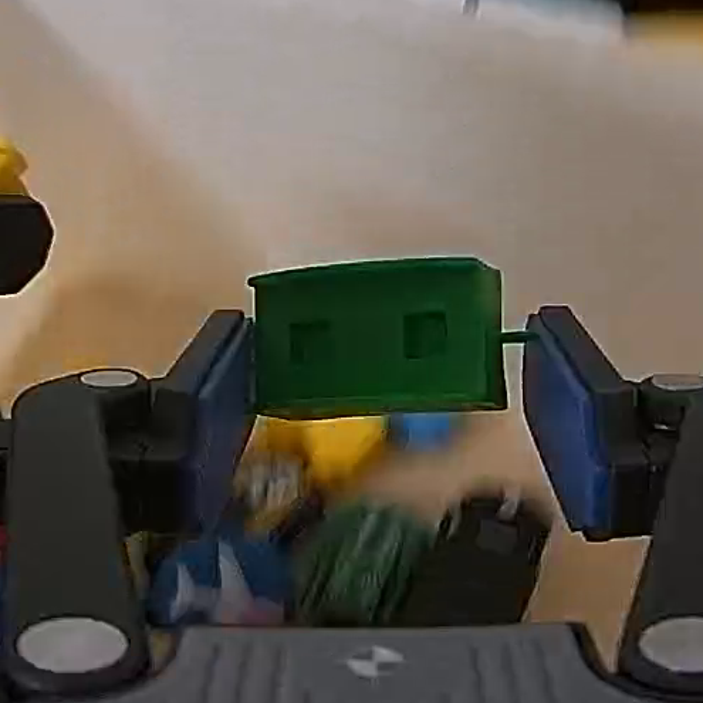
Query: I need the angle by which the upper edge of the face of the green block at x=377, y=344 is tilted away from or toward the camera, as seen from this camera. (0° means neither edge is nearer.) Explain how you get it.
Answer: Normal (right, down, forward): x=-0.18, y=0.07, z=-0.98
Result: toward the camera by 4°
